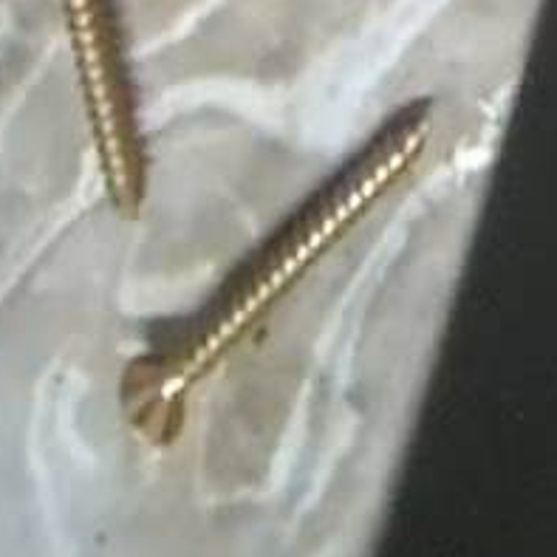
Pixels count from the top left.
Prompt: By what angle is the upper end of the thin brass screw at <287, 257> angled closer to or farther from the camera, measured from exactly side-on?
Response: Closer by 40 degrees.

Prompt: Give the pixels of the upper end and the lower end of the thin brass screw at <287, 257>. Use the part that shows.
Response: <434, 109> and <127, 417>

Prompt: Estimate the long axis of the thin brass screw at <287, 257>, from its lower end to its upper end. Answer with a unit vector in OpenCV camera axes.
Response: x=0.60, y=-0.47, z=-0.65

